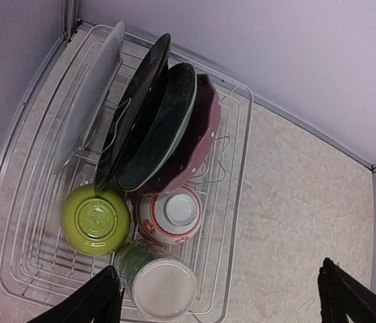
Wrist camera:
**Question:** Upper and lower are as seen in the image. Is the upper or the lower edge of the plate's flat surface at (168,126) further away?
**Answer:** Upper.

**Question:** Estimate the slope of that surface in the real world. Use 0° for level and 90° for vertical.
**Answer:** 67 degrees.

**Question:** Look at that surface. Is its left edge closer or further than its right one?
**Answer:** Further.

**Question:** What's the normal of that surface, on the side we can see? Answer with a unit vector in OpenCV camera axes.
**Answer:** (-0.68, -0.35, -0.64)

